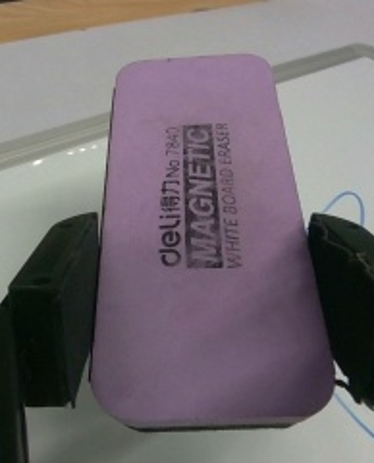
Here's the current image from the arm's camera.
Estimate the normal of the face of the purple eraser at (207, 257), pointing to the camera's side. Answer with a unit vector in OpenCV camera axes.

(0.03, -0.47, -0.88)

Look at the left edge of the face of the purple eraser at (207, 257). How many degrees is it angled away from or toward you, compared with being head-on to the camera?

toward me by 5°

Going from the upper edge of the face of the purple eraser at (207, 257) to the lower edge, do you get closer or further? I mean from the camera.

closer

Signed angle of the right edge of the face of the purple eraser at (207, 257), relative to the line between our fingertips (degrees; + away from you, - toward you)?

-1

